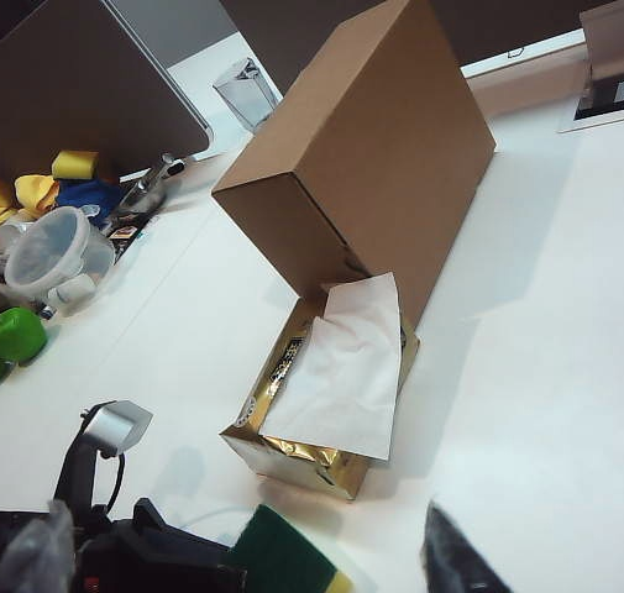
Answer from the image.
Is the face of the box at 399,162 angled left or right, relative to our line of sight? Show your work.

Normal (right, down, forward): (0.71, -0.03, -0.70)
Result: Right

